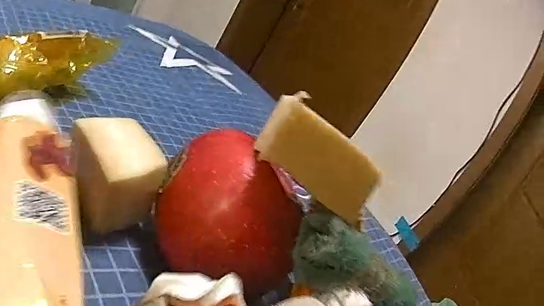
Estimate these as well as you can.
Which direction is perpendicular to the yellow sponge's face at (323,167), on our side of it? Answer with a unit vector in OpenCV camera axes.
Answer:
x=0.24, y=0.30, z=-0.92
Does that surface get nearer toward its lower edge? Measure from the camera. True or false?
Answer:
false
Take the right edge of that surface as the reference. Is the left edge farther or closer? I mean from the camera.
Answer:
closer
